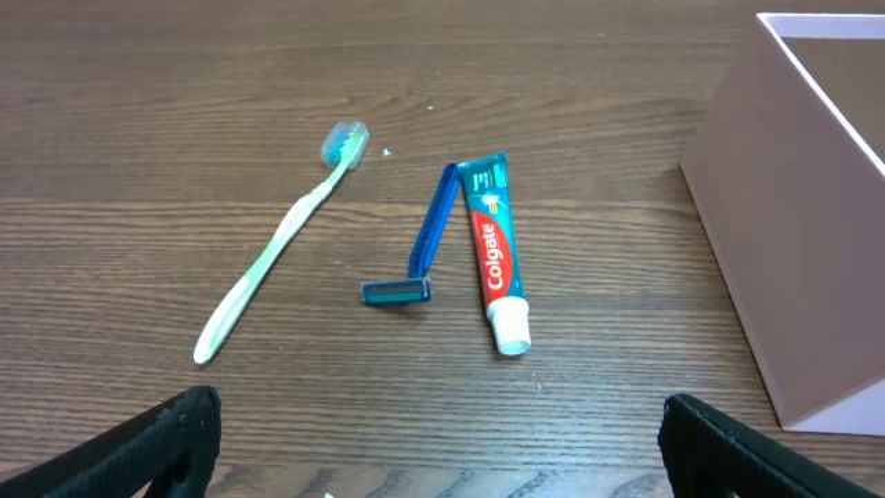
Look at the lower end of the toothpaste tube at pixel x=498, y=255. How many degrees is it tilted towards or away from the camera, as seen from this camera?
towards by 40°

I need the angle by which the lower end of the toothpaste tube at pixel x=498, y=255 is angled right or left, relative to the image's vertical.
right by 9°

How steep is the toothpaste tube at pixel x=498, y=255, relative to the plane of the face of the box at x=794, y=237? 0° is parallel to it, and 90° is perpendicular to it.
7°

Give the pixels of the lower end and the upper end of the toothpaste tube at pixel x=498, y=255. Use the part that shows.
x=514, y=355 and x=481, y=156

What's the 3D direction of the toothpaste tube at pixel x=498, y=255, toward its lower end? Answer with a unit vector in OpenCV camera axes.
[0.05, 0.77, -0.63]

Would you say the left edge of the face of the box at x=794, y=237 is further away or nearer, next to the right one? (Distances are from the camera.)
further away

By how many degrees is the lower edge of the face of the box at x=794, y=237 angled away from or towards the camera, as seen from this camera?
towards by 5°

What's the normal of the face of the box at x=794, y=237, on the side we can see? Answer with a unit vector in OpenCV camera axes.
[-1.00, -0.04, 0.06]

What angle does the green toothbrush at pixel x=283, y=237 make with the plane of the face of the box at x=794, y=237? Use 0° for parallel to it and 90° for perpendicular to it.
17°

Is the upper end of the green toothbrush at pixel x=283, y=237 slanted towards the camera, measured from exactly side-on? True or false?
false

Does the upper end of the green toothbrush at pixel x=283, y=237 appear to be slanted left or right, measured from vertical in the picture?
right

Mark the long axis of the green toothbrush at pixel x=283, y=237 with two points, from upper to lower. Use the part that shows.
x=366, y=126 and x=192, y=360

